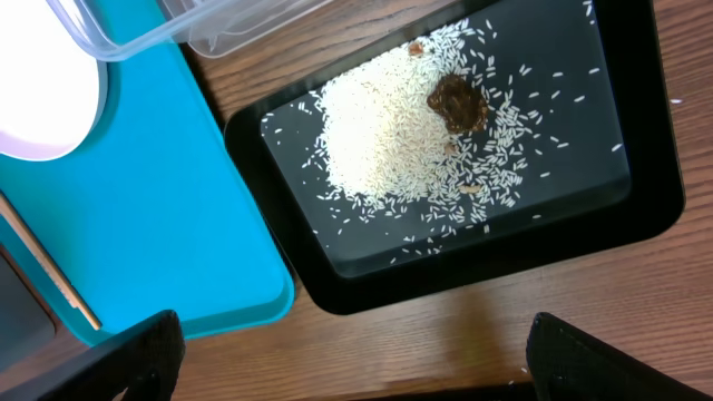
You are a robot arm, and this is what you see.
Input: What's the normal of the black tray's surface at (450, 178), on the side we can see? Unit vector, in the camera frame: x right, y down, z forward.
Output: [-0.16, 0.41, -0.90]
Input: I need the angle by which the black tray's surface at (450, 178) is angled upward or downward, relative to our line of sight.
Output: Down by 21 degrees
